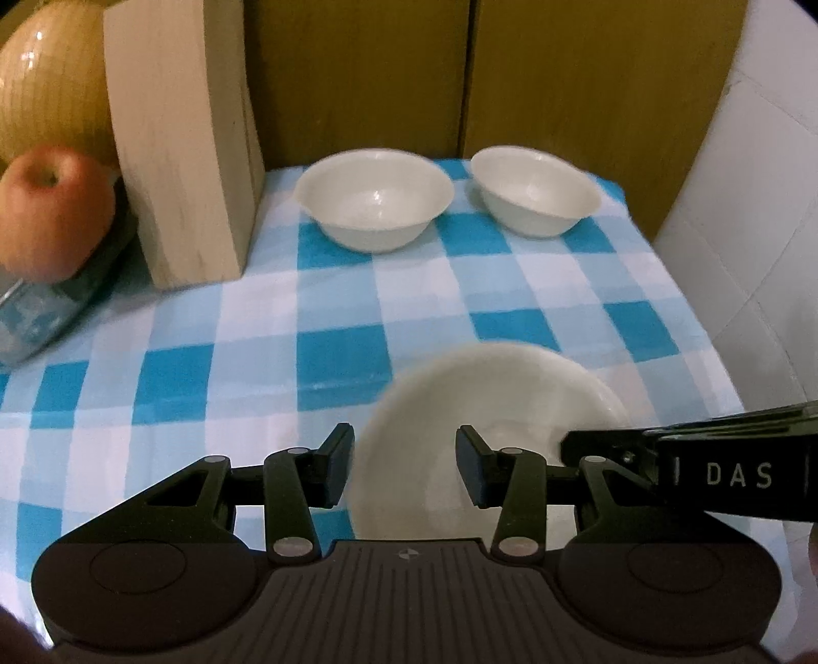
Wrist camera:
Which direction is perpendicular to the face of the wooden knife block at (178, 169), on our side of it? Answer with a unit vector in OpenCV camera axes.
(0.21, 0.63, -0.75)

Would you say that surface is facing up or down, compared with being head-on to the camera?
Down.

